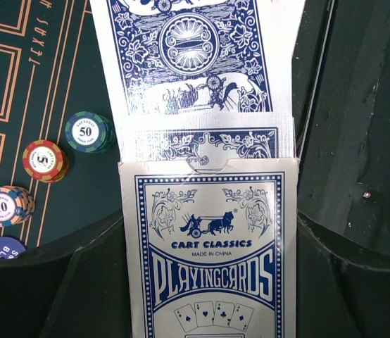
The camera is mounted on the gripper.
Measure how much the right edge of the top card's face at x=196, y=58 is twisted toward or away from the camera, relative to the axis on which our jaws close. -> 1° away.
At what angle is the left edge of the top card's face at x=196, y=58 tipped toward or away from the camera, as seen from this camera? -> 6° away.
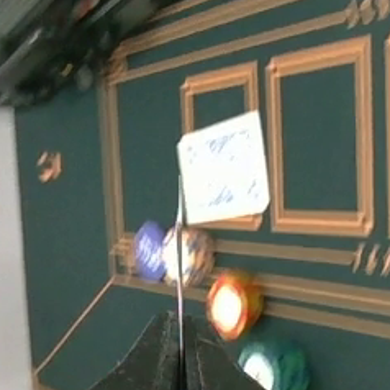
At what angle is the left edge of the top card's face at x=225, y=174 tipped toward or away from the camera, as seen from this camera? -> 49° away.
